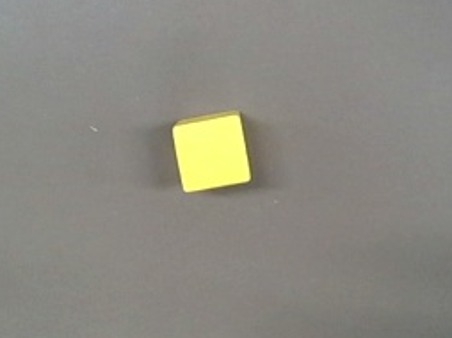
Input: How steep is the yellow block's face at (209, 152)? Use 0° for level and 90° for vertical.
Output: 1 deg
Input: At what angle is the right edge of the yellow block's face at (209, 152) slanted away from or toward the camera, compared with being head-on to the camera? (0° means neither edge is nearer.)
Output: toward by 1 deg
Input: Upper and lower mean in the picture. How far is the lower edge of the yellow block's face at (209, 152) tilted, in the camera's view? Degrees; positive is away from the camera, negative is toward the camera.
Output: 7
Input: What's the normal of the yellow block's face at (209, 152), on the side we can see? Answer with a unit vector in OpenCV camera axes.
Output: x=0.00, y=0.15, z=-0.99
